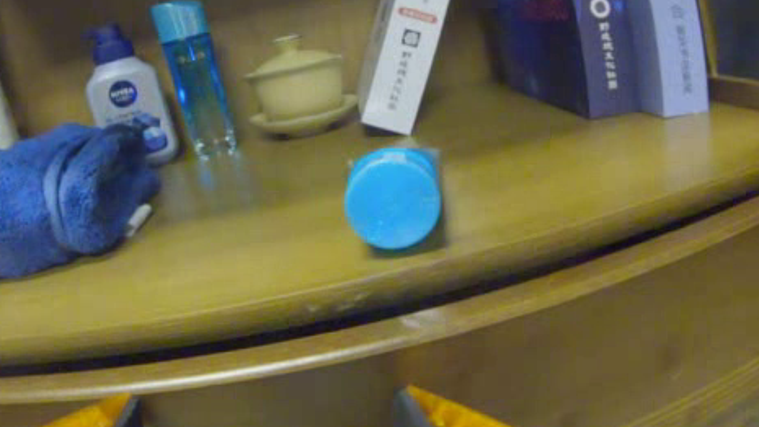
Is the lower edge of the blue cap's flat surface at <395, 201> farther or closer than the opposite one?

Farther

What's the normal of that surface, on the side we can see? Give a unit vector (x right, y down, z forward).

(-0.01, 0.30, -0.96)

